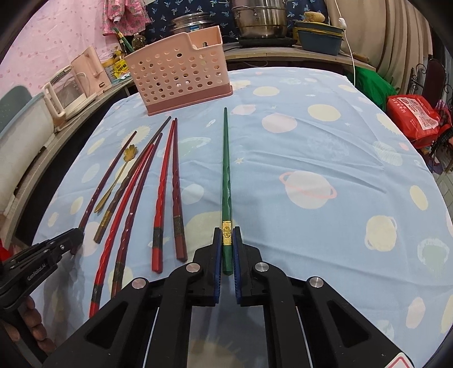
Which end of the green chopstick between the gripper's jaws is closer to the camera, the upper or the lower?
Lower.
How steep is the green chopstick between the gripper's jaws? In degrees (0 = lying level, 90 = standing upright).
3 degrees.
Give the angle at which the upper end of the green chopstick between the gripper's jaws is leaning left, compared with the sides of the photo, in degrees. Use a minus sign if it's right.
1
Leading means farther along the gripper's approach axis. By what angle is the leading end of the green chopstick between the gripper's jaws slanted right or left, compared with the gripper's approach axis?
1 degree left.
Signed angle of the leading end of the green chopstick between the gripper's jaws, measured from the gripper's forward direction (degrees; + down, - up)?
-34
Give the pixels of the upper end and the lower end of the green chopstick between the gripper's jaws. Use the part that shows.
column 225, row 107 and column 227, row 275
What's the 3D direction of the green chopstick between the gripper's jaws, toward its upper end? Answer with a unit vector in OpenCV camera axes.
x=-0.01, y=-0.73, z=0.68
